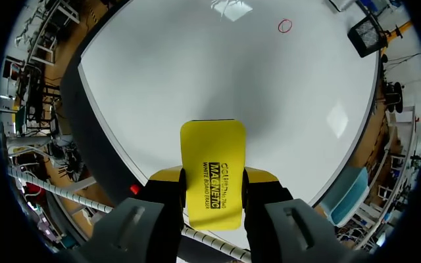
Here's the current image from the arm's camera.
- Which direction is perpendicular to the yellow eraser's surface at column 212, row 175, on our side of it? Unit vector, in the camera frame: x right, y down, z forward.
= [-0.03, 0.06, -1.00]
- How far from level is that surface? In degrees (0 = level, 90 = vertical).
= 3 degrees
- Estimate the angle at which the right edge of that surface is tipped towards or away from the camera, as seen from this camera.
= 1 degree towards
